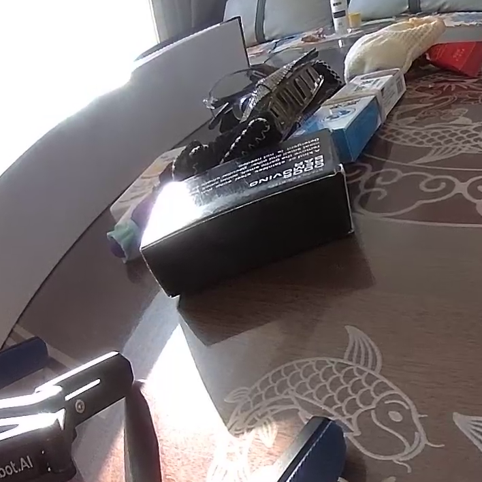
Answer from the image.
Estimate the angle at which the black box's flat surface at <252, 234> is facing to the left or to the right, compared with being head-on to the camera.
5 deg left
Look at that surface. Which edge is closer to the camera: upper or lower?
upper
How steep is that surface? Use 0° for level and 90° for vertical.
88 deg
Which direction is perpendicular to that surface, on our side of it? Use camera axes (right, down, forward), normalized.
x=-0.09, y=0.54, z=-0.84
